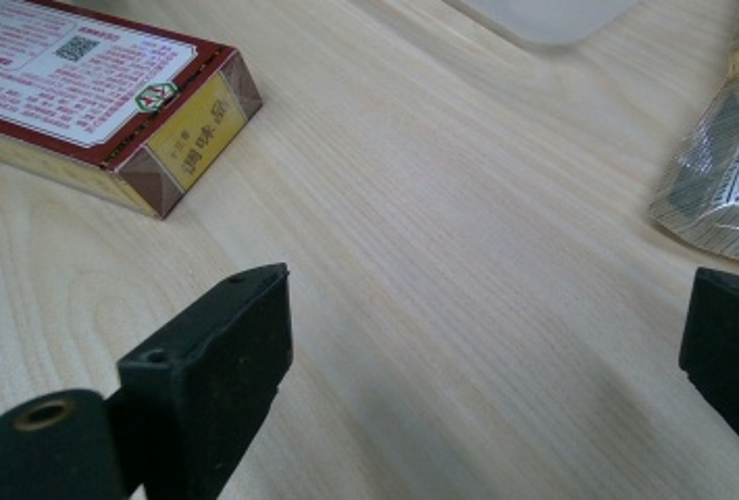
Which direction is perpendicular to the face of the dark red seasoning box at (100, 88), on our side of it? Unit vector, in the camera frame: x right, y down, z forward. x=-0.15, y=-0.50, z=-0.85
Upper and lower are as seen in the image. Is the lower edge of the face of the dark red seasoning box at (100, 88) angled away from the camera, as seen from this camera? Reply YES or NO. NO
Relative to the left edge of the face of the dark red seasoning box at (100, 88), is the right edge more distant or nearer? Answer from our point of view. Nearer
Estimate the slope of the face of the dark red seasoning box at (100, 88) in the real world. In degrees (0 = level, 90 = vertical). 1 degree
